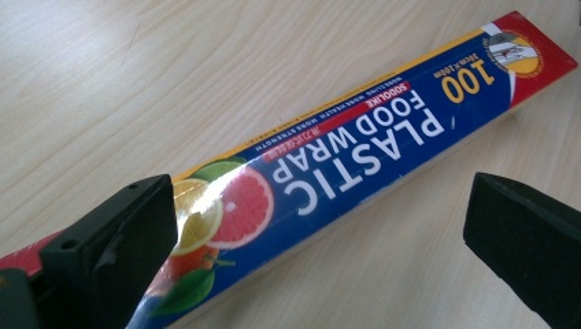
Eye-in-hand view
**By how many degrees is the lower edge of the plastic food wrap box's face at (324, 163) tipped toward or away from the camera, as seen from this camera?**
18 degrees toward

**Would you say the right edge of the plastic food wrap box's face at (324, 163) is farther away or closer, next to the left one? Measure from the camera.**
farther away

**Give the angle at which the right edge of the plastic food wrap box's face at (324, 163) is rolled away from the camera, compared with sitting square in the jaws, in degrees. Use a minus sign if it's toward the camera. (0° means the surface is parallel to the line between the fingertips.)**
6

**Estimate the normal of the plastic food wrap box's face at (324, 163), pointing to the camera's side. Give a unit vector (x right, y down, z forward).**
[0.11, -0.30, -0.95]

